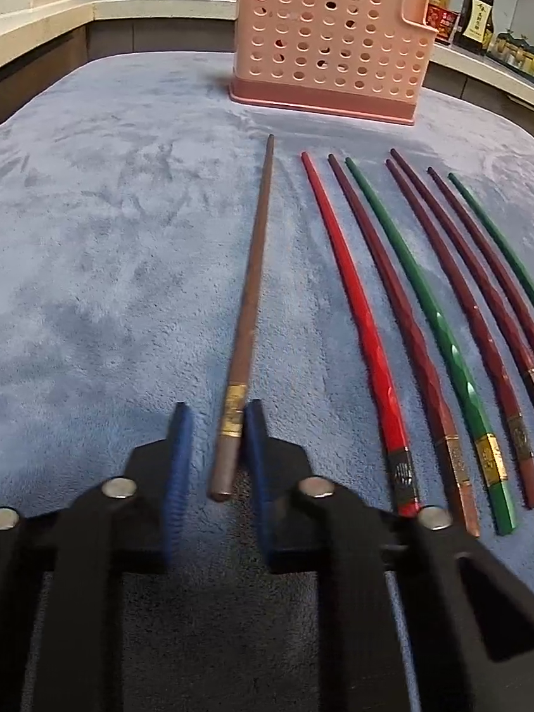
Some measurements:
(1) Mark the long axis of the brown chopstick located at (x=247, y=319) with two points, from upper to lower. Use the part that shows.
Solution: (x=272, y=135) and (x=218, y=502)
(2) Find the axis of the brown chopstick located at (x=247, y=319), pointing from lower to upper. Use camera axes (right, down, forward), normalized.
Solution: x=0.08, y=-0.82, z=0.57
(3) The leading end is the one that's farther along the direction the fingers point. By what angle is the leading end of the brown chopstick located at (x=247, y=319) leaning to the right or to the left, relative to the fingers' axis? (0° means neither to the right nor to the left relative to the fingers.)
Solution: to the right by 11 degrees
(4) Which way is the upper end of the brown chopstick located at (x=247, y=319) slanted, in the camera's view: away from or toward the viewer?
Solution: away from the viewer
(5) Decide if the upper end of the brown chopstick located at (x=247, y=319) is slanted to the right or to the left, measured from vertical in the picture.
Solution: to the right
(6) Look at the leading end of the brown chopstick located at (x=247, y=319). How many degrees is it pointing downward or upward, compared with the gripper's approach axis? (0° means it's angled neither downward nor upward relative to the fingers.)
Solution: upward by 35 degrees
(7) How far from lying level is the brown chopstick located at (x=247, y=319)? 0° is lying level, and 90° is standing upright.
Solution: 0 degrees
